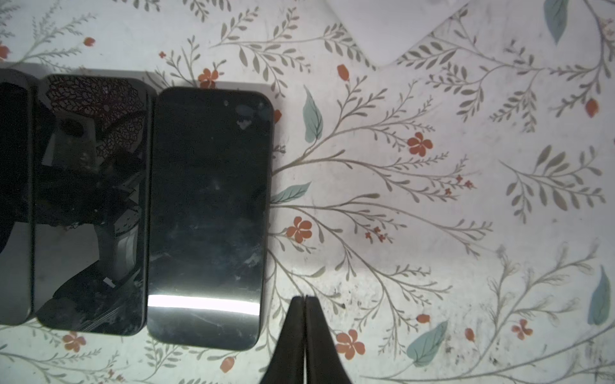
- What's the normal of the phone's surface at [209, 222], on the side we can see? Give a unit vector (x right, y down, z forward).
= (-0.02, 0.06, -1.00)
